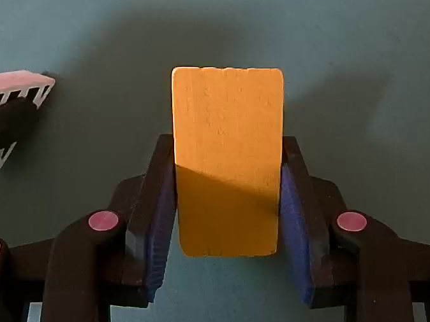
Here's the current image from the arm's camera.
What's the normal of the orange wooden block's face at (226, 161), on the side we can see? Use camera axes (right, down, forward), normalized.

x=-0.02, y=0.37, z=-0.93

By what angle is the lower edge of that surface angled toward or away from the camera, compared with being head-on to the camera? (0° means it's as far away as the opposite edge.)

22 degrees away from the camera

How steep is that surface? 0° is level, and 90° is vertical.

51 degrees

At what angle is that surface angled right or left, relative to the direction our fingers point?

0 degrees

